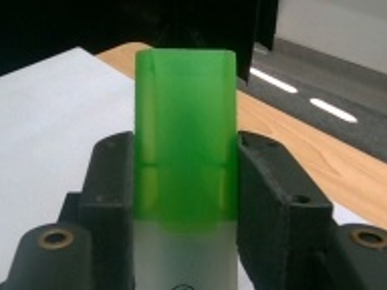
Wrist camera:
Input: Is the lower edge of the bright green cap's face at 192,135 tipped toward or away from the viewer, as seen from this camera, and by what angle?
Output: 5° toward the viewer
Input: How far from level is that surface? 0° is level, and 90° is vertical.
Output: 47°
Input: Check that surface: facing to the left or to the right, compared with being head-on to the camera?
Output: to the right
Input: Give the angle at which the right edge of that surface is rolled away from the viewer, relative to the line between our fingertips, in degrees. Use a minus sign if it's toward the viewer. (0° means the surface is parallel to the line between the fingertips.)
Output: 5
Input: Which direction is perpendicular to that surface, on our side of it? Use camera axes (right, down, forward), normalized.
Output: [0.20, -0.06, -0.98]
